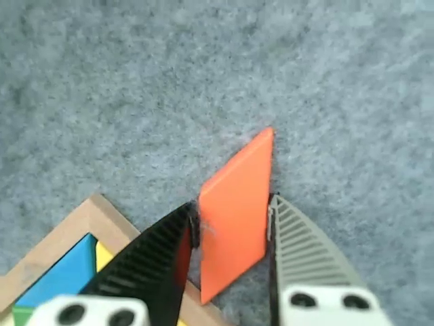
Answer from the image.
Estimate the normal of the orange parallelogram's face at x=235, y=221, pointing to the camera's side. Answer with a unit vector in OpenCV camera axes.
x=-0.06, y=0.25, z=-0.97
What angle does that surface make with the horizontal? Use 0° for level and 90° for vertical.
1°
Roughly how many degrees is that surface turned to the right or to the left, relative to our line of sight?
0°
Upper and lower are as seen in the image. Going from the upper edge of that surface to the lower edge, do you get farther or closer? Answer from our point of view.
Farther
